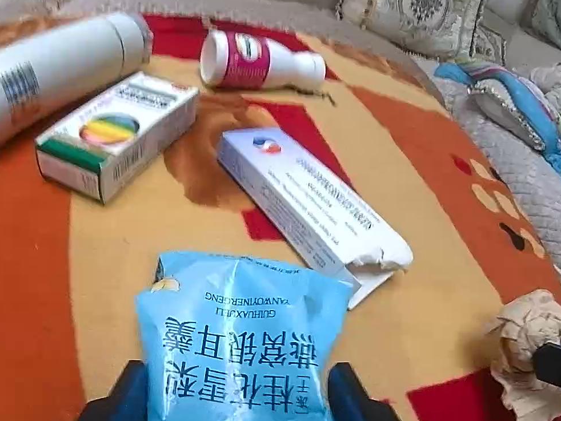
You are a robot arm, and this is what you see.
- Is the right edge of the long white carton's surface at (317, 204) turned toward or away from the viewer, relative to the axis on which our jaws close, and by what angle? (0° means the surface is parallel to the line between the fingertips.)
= 9° away
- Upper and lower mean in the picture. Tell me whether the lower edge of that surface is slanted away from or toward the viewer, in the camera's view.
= toward
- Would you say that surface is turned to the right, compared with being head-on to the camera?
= yes
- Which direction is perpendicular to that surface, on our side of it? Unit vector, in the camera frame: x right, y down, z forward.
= (0.27, -0.70, -0.66)
